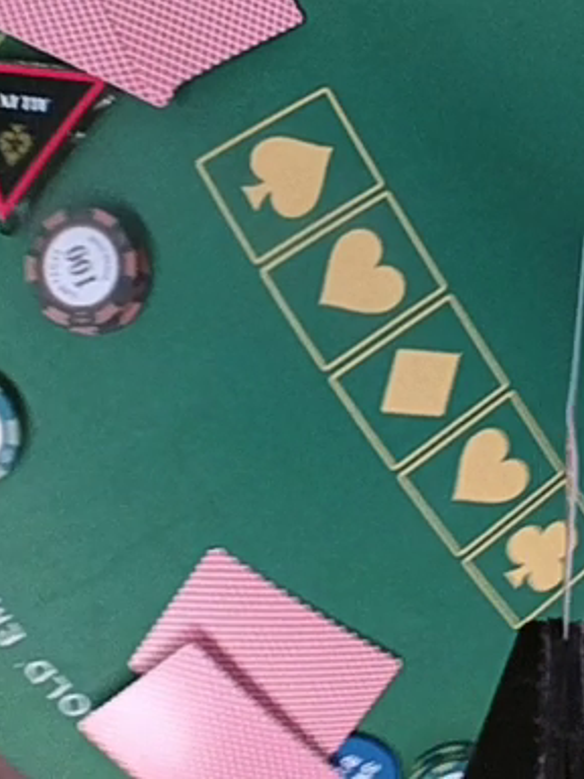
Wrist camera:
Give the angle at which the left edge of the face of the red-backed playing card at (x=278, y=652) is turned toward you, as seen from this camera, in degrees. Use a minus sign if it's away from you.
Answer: 5
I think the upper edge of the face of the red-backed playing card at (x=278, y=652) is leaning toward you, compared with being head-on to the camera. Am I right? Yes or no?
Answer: yes
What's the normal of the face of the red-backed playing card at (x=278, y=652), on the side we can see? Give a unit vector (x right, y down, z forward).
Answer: (0.08, 0.10, -0.99)
